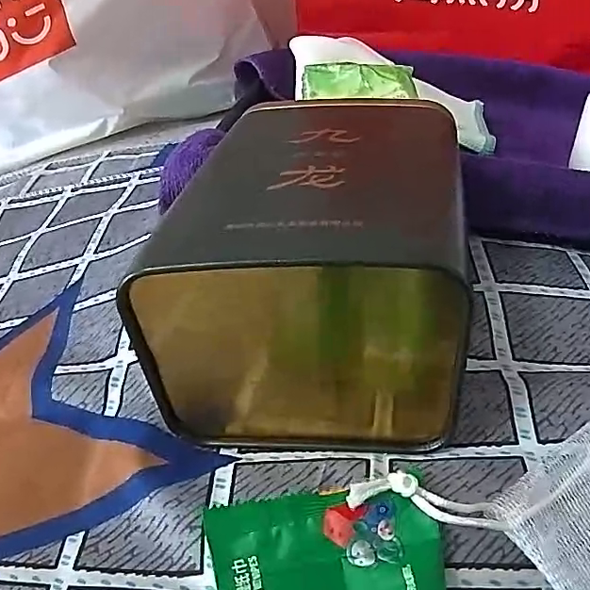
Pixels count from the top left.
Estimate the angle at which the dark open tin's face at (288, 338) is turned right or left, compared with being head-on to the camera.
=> left by 12 degrees
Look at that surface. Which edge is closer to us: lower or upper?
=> the upper edge
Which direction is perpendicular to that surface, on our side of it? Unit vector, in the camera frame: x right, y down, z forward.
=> [-0.16, 0.61, -0.77]
